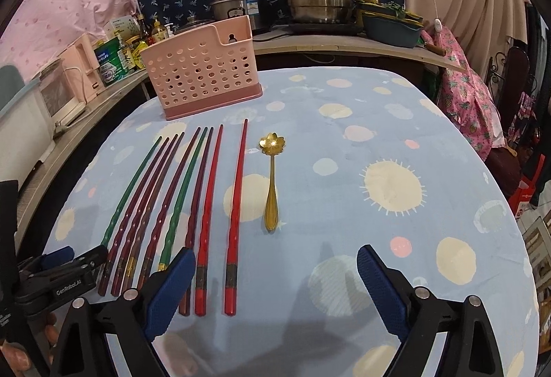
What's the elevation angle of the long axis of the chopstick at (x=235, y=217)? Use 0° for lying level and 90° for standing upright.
1 degree
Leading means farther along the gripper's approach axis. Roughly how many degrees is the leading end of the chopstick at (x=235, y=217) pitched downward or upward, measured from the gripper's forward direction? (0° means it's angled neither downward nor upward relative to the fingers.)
34 degrees up
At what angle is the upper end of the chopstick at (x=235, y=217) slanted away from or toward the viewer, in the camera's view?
43 degrees away
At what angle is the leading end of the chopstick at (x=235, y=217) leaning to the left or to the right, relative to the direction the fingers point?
3 degrees left
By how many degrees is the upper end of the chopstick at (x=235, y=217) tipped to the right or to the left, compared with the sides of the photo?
5 degrees right
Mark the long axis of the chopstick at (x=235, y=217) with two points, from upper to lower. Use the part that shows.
(x=246, y=119) and (x=230, y=315)
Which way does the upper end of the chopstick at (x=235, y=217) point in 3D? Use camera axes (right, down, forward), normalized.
[-0.04, -0.75, 0.67]
